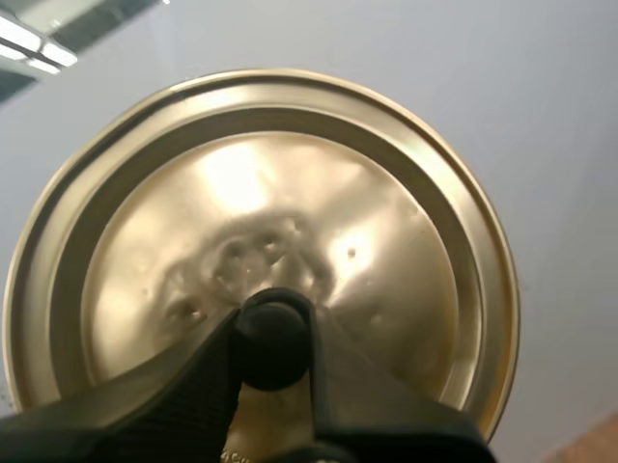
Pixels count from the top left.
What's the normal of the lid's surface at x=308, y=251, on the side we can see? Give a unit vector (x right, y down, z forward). (0.02, 0.02, -1.00)
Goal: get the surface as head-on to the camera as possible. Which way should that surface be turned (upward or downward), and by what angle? Turn it 4 deg up
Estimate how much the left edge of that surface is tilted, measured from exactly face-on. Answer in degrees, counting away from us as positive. -1
